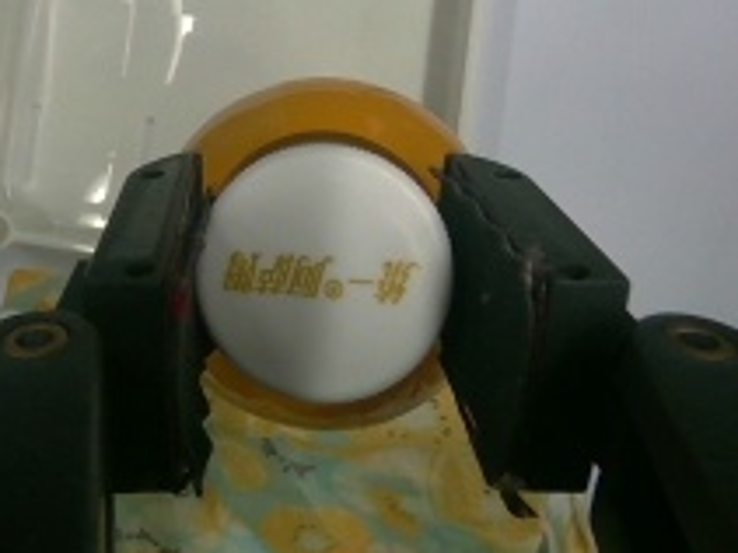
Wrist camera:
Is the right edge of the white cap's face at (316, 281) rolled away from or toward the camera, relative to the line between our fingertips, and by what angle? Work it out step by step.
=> Normal (right, down, forward): [0.09, 0.15, -0.99]
Line between the fingertips: [0.99, -0.01, 0.15]
Result: 3° toward
